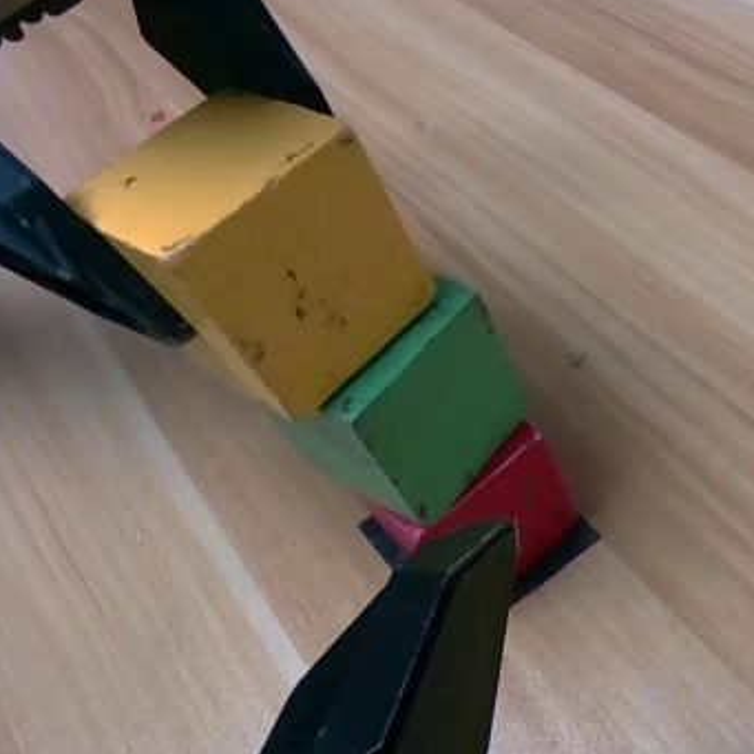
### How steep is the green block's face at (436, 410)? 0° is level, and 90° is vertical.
90°

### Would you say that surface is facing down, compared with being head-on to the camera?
yes

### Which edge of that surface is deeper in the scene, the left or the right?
the right edge

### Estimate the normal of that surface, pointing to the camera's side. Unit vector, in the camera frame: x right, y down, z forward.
[0.62, 0.32, -0.72]

